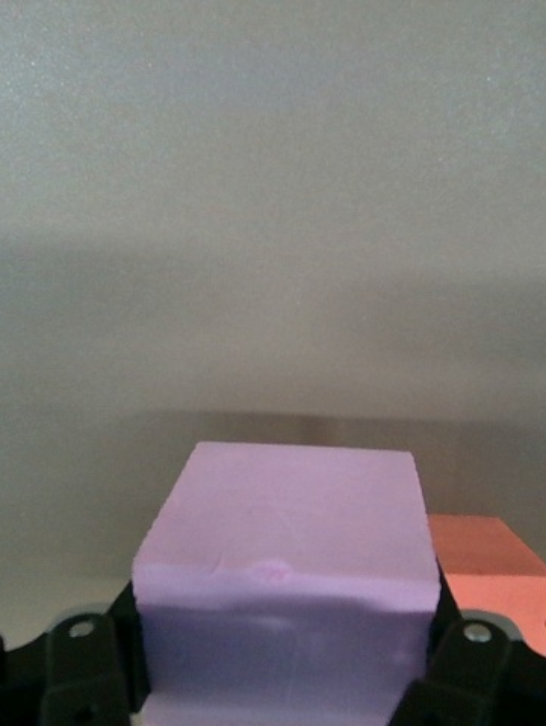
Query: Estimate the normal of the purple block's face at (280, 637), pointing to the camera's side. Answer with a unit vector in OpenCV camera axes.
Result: x=-0.09, y=0.30, z=-0.95
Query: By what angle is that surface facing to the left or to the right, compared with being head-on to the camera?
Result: 5° left
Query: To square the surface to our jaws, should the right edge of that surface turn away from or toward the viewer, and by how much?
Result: 0°
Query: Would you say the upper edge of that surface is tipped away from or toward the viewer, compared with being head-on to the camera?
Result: toward
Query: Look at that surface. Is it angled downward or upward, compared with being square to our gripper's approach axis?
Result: down
